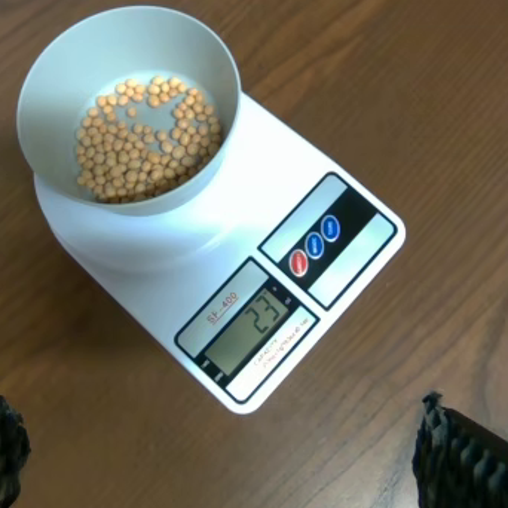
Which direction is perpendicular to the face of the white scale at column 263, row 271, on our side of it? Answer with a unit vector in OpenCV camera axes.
[0.05, -0.21, -0.98]

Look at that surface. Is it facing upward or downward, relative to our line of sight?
up

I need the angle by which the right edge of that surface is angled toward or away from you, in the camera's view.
4 degrees away

